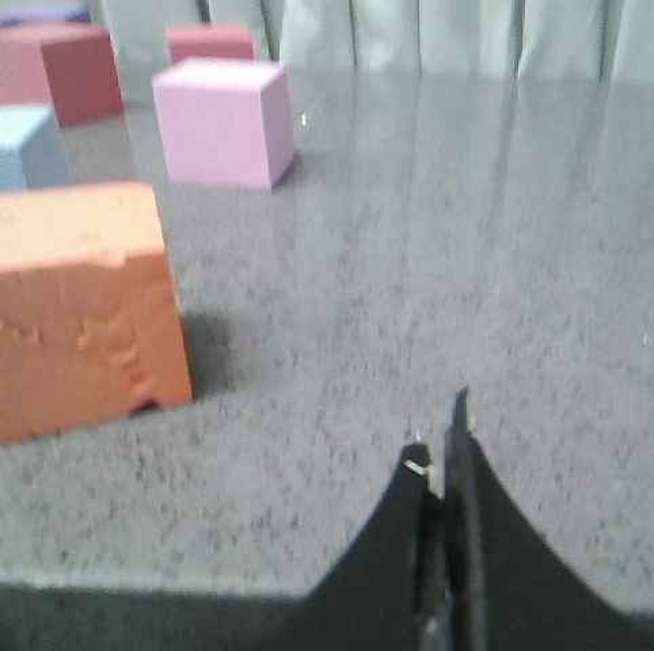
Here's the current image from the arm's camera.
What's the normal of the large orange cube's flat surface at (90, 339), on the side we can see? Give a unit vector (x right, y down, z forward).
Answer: [0.29, 0.48, -0.83]
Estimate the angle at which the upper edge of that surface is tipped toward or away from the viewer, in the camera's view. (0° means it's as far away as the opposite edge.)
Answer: 29 degrees toward the viewer
